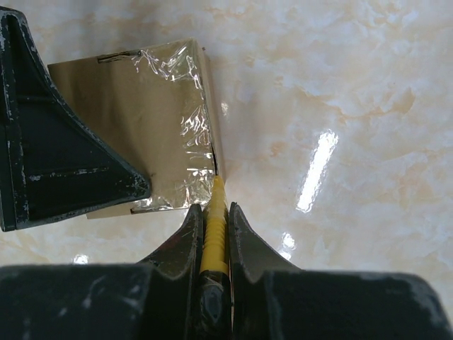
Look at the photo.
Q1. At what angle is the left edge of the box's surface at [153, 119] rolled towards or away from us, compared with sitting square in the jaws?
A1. 4° away from us

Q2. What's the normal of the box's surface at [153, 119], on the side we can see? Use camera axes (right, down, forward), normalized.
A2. x=-0.06, y=0.22, z=-0.97

